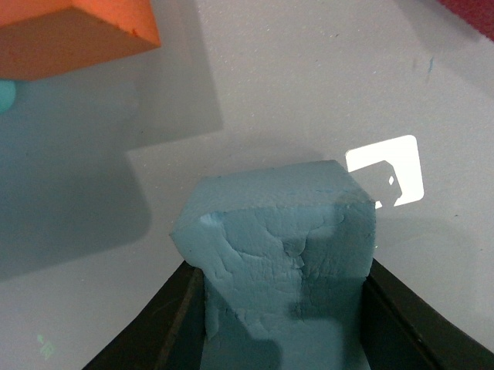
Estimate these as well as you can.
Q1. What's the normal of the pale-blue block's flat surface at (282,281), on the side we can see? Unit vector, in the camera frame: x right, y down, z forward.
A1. x=-0.06, y=0.24, z=-0.97

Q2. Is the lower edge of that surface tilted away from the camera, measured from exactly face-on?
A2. Yes

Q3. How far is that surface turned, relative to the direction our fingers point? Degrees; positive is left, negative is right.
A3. 4

